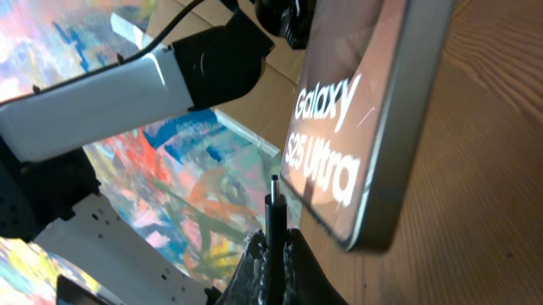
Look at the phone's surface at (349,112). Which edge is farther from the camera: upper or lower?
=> the upper edge
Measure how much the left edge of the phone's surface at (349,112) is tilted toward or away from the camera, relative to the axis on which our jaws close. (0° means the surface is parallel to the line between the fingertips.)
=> away from the camera by 76°
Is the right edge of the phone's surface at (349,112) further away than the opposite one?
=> no
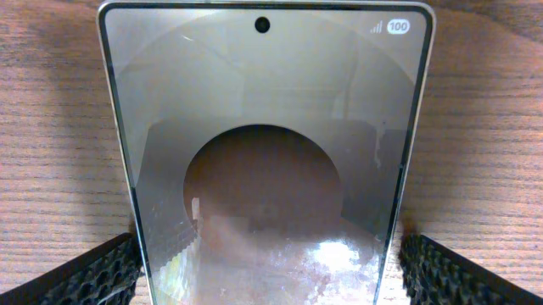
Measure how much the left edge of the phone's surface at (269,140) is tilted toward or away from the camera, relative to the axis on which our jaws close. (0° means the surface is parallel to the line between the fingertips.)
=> 0°
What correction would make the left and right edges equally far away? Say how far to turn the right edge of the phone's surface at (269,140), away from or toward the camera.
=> turn it away from the camera by 1°
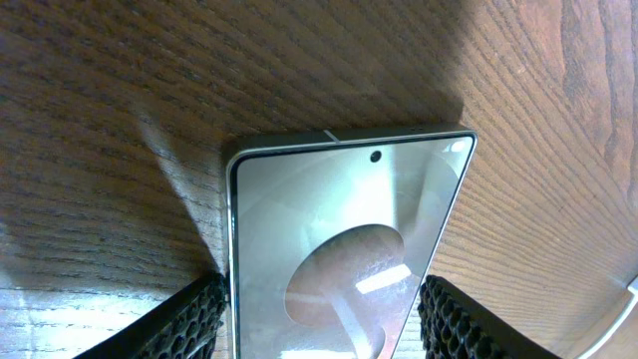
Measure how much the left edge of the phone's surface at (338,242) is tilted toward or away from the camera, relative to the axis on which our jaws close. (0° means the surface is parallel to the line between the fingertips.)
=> toward the camera by 24°
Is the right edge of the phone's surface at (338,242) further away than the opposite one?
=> yes
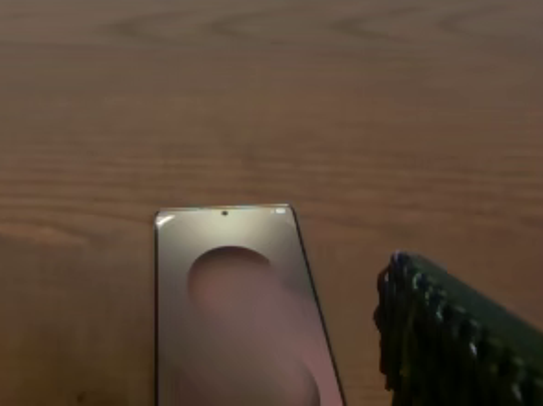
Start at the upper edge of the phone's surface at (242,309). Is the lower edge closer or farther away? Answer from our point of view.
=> closer
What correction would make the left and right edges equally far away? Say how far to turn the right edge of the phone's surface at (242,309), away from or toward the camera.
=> turn it toward the camera by 5°
